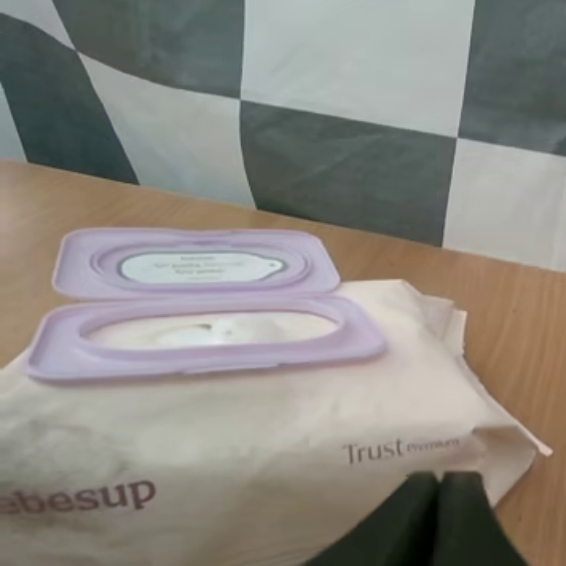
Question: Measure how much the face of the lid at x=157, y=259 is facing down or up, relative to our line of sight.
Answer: 65° up.

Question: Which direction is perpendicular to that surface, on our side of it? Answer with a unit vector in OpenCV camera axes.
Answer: (0.07, -0.89, -0.45)

